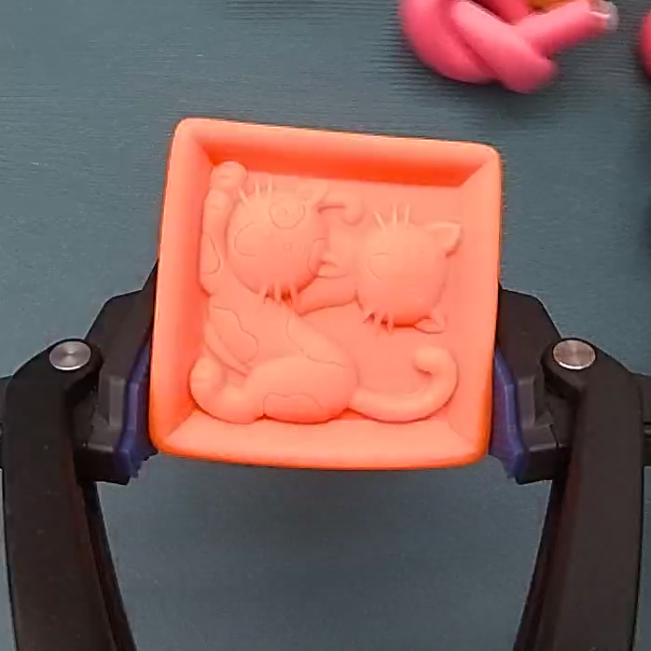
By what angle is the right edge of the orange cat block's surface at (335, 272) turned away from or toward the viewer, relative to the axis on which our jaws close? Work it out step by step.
Normal (right, down, forward): [0.08, 0.10, -0.99]
Line between the fingertips: [1.00, 0.00, 0.02]
Result: away from the viewer by 3°
